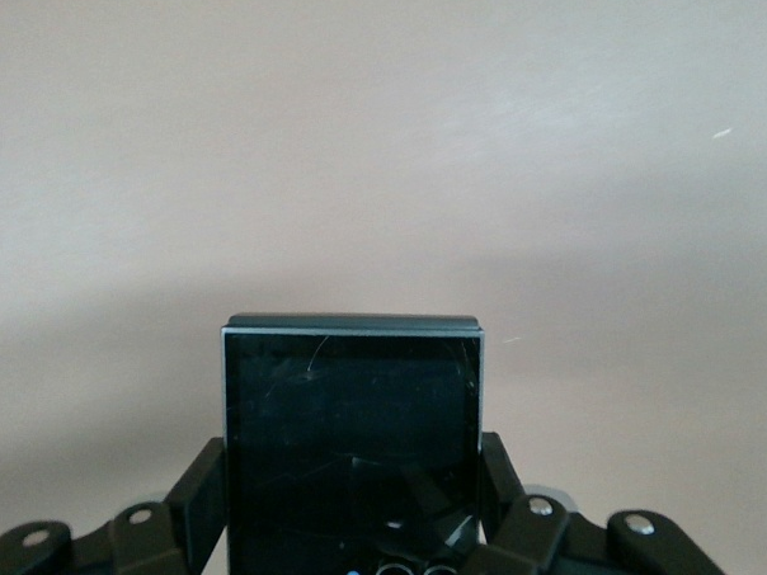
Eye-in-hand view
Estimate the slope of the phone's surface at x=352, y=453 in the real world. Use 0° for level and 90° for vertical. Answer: 4 degrees.
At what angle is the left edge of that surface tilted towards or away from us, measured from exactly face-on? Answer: 5 degrees away.
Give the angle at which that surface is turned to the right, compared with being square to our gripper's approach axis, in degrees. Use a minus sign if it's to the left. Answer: -1
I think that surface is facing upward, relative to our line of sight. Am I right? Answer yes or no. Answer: No.
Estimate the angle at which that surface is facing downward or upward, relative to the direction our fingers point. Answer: 1 degree down.
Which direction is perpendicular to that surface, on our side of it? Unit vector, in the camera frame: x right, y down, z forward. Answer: x=-0.02, y=0.16, z=-0.99
